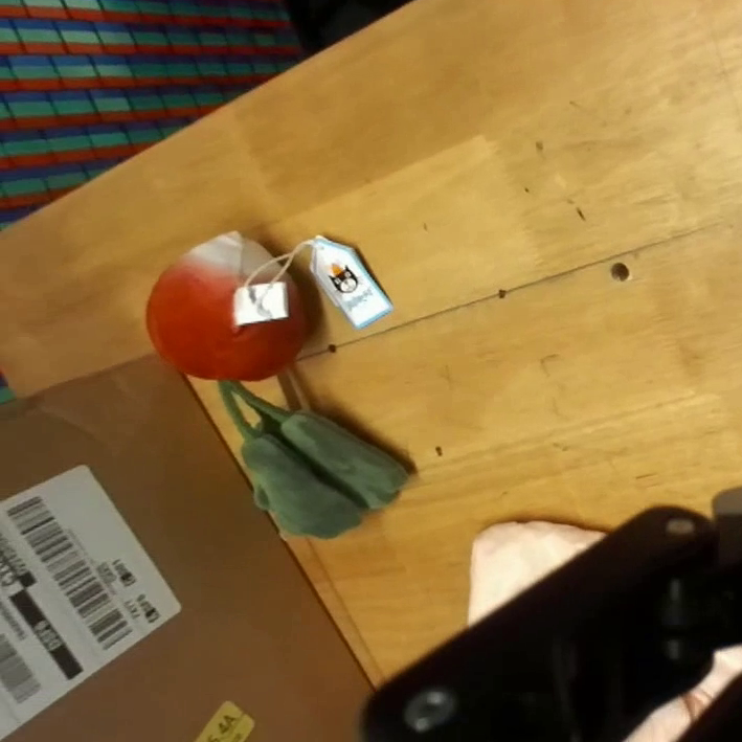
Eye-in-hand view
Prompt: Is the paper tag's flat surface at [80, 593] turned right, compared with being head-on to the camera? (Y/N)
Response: Y

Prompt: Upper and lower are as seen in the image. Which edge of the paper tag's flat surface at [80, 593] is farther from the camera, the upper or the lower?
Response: the upper edge

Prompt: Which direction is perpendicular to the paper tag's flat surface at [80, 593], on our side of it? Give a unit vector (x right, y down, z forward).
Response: (0.63, -0.37, -0.68)

